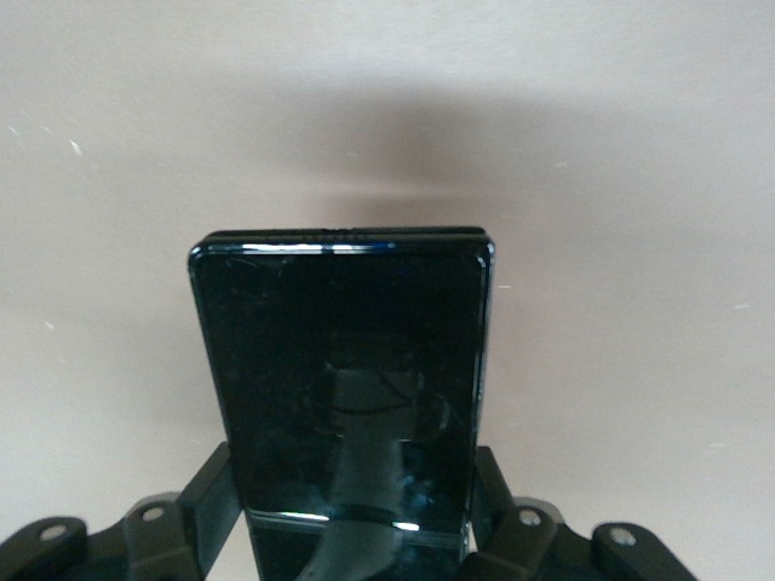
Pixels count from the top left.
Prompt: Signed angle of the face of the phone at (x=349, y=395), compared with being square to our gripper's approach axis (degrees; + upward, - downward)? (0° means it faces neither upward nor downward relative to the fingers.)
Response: -18

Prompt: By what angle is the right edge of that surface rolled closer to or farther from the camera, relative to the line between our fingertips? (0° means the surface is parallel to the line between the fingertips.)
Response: 3 deg closer to the camera

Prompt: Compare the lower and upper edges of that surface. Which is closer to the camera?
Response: the upper edge

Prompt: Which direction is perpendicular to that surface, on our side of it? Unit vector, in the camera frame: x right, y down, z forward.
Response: x=-0.04, y=0.41, z=-0.91

